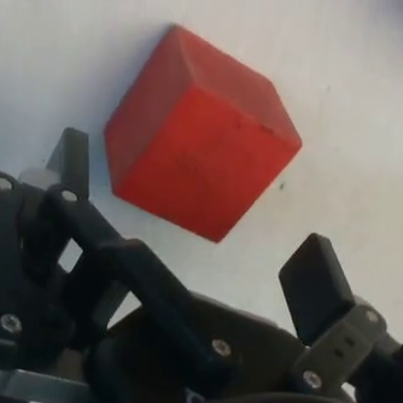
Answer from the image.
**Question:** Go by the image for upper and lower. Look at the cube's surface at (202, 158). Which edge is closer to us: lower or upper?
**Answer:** upper

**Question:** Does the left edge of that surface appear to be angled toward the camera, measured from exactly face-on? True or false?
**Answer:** true

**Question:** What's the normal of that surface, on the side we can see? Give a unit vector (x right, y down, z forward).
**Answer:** [0.17, 0.57, -0.81]

